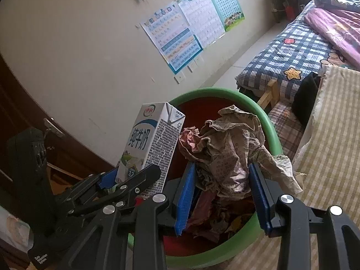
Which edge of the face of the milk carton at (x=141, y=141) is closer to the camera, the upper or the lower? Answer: Lower.
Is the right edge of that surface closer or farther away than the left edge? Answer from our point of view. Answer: Closer.
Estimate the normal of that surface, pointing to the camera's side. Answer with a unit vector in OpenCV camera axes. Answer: [-0.62, -0.36, -0.70]
